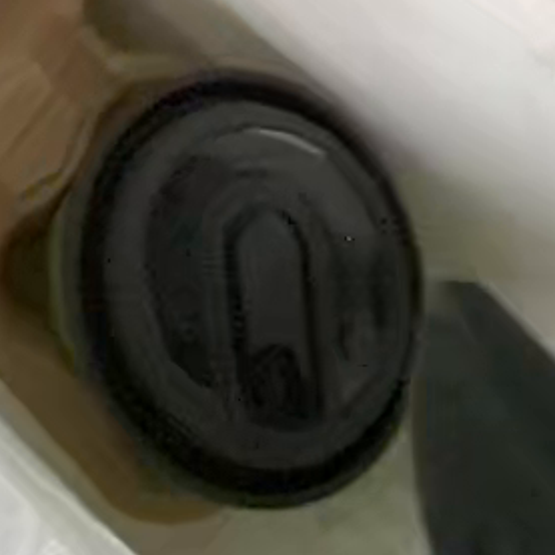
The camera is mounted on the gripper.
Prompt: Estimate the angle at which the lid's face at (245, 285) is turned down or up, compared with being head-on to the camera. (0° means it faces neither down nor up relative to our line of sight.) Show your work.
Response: Normal (right, down, forward): [0.28, -0.03, -0.96]
Result: 2 degrees up

